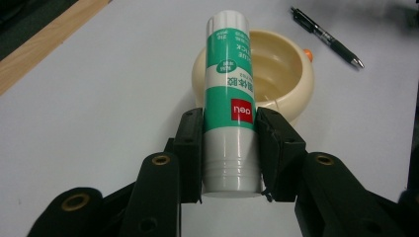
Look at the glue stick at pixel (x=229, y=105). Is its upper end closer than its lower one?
no

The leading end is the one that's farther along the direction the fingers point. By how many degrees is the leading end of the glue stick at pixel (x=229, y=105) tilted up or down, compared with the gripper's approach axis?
50° up

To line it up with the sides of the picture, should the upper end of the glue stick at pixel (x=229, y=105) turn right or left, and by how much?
turn it 1° right

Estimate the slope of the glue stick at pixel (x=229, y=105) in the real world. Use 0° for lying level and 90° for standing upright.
7°

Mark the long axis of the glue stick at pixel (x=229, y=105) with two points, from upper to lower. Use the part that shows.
(x=227, y=10) and (x=230, y=196)

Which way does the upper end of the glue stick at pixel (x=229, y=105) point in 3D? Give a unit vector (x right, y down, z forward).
(0.02, -0.93, 0.38)

